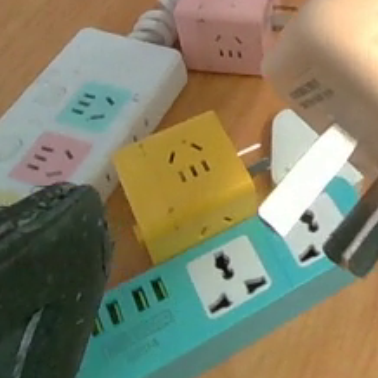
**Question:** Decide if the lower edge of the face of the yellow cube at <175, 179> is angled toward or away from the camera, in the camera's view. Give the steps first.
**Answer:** Normal (right, down, forward): [-0.17, -0.54, -0.82]
Result: Toward.

